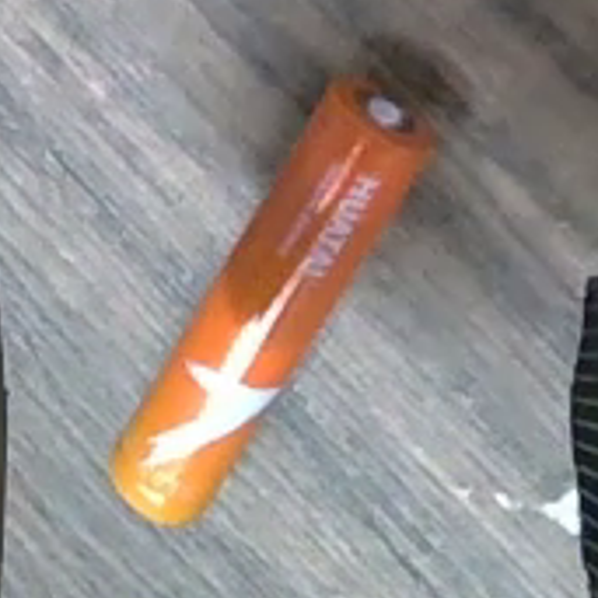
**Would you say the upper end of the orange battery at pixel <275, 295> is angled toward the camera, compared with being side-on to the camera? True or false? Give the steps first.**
Ends: upper <396, 93>; lower <142, 514>
Axis, lower to upper (right, down, forward): x=0.47, y=-0.75, z=-0.46
Result: True.

